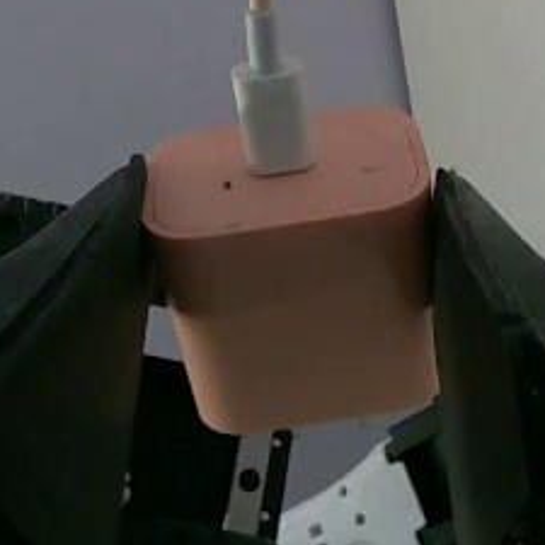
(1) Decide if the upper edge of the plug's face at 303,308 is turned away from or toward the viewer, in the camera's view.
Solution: toward
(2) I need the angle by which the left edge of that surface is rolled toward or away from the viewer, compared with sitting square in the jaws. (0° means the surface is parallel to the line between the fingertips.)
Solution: 5 degrees toward
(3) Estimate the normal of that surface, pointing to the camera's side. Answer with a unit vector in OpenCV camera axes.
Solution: [0.03, 0.67, -0.74]
